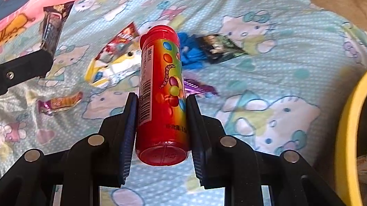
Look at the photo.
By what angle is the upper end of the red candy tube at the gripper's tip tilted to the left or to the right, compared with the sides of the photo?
Left by 2 degrees
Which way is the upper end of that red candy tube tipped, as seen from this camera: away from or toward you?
Away
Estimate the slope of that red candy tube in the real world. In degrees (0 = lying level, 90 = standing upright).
3 degrees
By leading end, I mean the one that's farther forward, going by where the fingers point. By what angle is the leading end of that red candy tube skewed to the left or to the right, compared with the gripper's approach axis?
Left by 2 degrees
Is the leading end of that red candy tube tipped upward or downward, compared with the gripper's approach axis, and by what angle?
Up by 27 degrees
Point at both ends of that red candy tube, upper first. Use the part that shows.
(159, 25) and (164, 165)
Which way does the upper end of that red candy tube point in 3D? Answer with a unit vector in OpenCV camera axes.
(-0.10, -0.83, 0.54)
